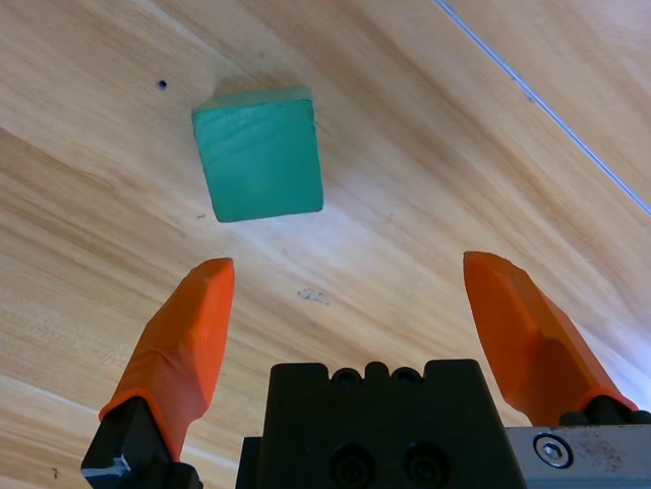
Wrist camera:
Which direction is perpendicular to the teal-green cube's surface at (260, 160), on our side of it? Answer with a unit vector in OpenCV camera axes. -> [0.07, 0.48, -0.87]
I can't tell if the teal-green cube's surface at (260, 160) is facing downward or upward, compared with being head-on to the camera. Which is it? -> Down
